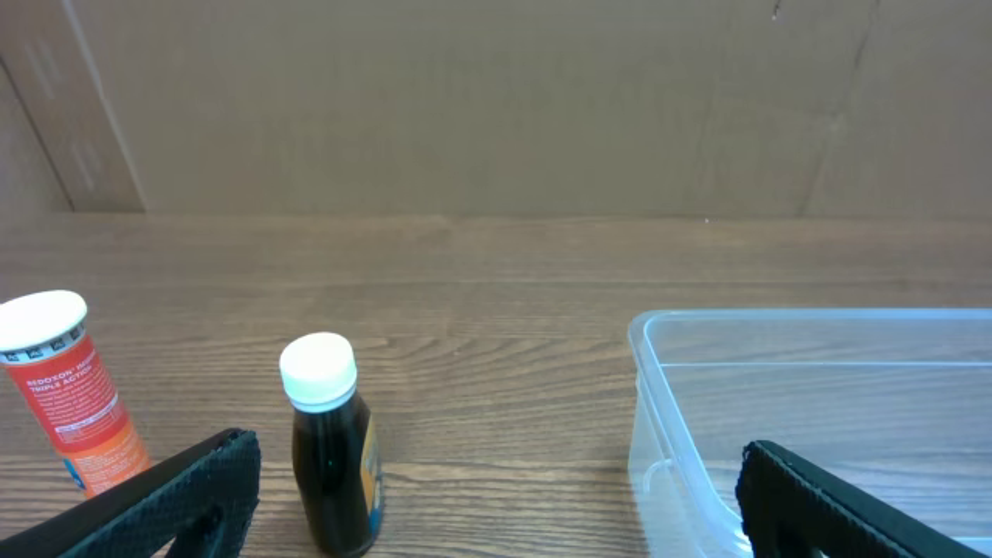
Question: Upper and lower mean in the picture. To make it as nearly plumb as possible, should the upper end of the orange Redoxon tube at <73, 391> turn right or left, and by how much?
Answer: turn it left by 3°

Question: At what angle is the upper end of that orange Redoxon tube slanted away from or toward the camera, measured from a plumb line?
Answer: toward by 2°

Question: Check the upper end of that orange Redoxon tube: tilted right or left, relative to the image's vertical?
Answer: left

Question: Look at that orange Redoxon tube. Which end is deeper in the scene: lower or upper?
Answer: lower

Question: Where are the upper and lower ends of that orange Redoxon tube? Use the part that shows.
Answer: <29, 294> and <115, 485>

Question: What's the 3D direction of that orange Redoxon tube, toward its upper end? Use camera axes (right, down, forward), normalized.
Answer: x=0.08, y=-0.87, z=-0.49

